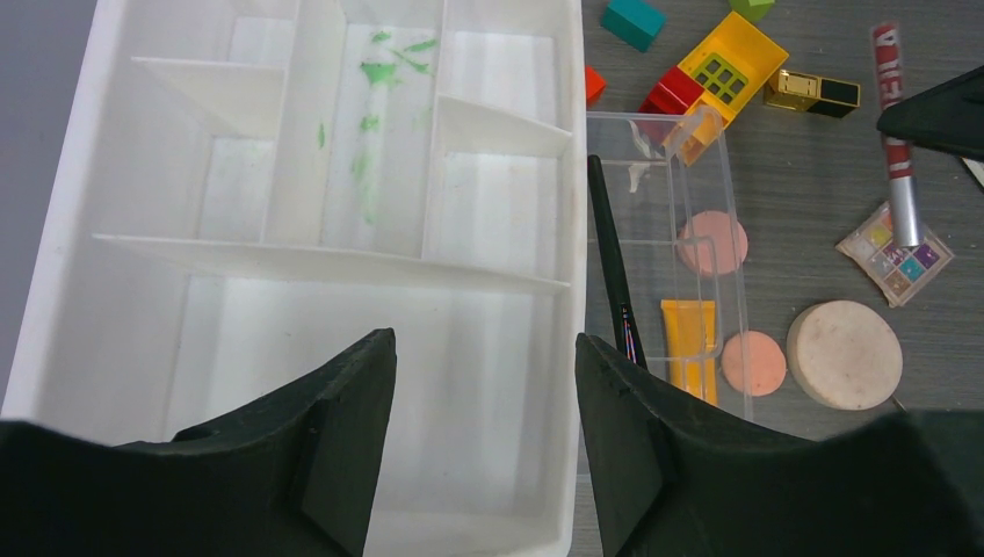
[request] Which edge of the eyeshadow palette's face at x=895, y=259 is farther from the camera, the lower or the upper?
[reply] The upper edge
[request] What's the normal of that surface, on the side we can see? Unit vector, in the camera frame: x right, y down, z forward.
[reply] [0.03, -0.20, -0.98]
